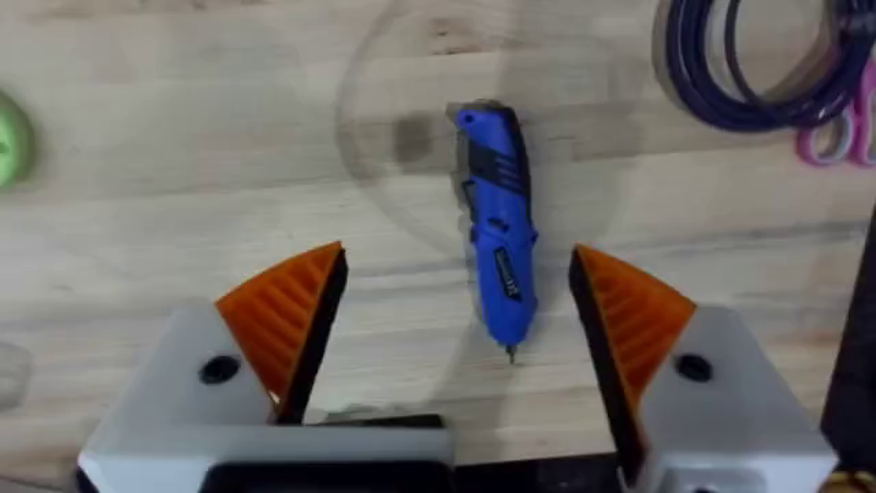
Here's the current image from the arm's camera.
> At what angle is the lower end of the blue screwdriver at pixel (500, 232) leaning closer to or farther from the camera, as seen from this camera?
18° farther
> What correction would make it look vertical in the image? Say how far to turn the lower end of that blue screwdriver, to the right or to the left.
turn it 5° left
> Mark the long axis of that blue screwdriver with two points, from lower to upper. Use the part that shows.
(510, 363) and (489, 100)
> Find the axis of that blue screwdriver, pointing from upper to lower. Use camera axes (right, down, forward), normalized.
[0.11, 0.95, 0.30]
